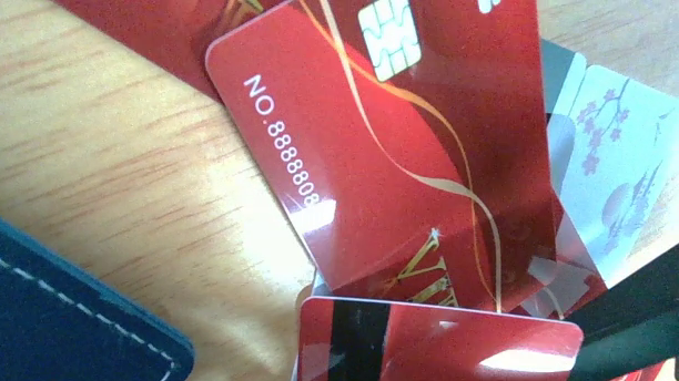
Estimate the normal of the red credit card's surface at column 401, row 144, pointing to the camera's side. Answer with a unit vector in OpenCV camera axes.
x=0.41, y=0.30, z=-0.86
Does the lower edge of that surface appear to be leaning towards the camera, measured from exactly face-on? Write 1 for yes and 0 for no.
0
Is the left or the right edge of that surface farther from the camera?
right
